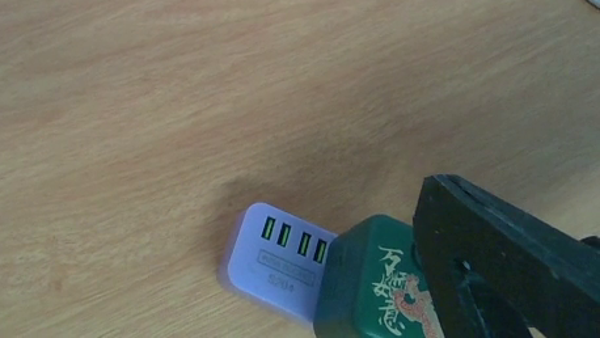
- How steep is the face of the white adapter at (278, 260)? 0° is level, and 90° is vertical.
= 3°
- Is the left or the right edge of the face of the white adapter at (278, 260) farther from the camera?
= right
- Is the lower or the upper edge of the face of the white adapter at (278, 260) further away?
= upper
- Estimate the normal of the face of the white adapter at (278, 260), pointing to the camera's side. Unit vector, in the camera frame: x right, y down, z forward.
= x=0.28, y=-0.30, z=-0.91
